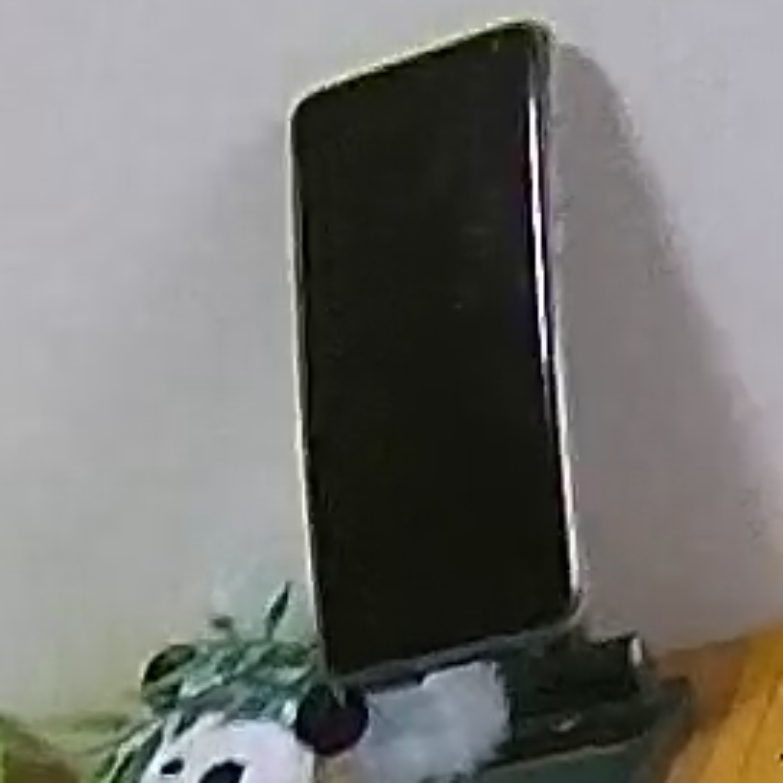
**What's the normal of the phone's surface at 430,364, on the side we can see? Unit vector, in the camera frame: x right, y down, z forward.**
[-0.50, -0.10, -0.86]

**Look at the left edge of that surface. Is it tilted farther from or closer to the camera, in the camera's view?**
Farther

